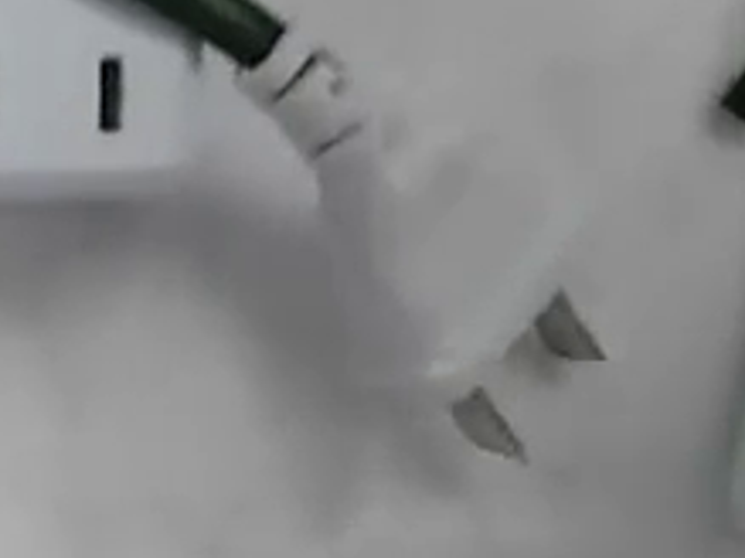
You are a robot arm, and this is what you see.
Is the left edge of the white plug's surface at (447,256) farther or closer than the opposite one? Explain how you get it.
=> Normal (right, down, forward): x=0.35, y=0.21, z=-0.91
Result: Closer.
